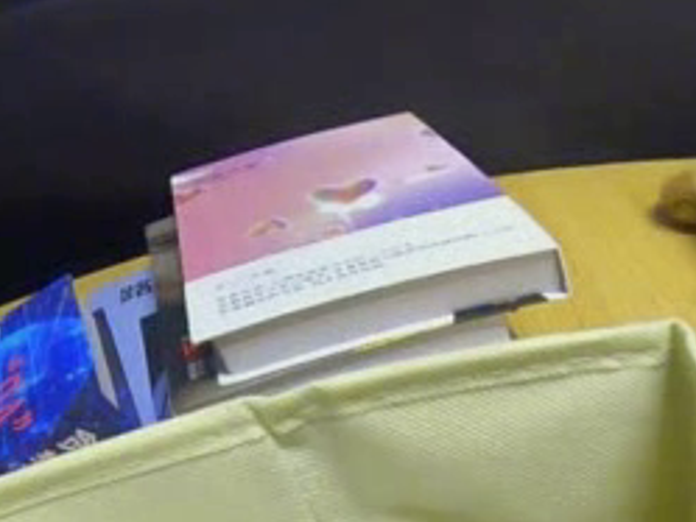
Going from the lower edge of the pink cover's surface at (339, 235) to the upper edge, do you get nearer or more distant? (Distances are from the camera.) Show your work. Normal (right, down, forward): (-0.26, -0.85, -0.45)
Result: More distant
